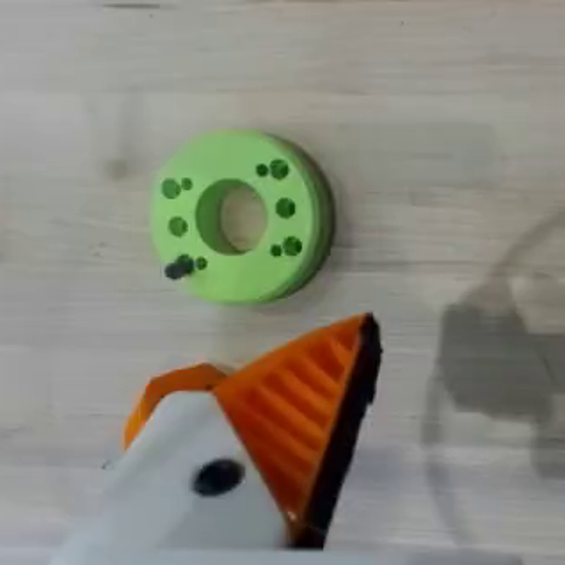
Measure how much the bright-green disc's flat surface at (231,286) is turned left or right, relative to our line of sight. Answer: 29 degrees left
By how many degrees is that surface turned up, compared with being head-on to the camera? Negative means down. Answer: -3
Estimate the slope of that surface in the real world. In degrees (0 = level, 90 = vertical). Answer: 0 degrees
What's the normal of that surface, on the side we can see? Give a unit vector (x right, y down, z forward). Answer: x=-0.43, y=0.04, z=-0.90
